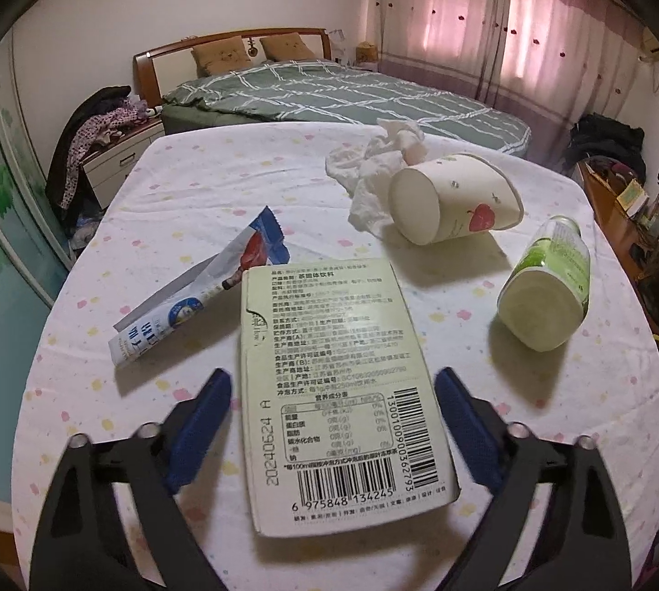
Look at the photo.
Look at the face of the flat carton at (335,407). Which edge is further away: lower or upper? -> the upper edge
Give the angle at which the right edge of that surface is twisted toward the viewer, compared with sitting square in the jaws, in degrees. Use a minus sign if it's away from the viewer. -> -2
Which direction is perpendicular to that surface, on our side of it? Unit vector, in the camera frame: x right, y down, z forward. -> (0.04, -0.59, -0.80)
